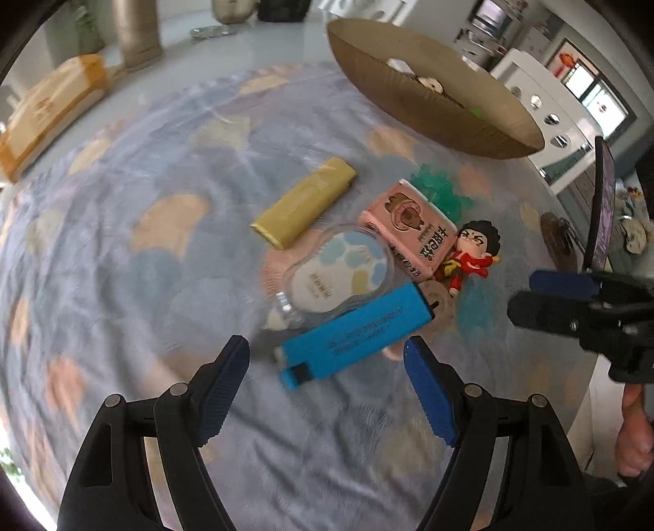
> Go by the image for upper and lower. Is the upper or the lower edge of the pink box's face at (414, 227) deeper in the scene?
Upper.
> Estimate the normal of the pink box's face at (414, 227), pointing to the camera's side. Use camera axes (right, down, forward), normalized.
x=0.18, y=-0.35, z=-0.92
